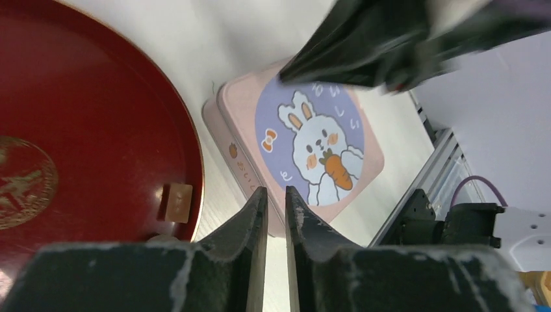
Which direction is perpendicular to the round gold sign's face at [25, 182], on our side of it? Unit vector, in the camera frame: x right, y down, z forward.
[0.54, -0.16, -0.82]
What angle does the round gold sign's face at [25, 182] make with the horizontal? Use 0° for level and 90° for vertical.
0°
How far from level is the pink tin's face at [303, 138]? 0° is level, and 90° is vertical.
2°
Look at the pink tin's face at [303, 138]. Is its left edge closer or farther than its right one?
closer
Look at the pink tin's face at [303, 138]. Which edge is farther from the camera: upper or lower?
the upper edge
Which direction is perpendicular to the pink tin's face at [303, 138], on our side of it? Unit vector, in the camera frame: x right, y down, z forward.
[0.52, -0.14, -0.84]
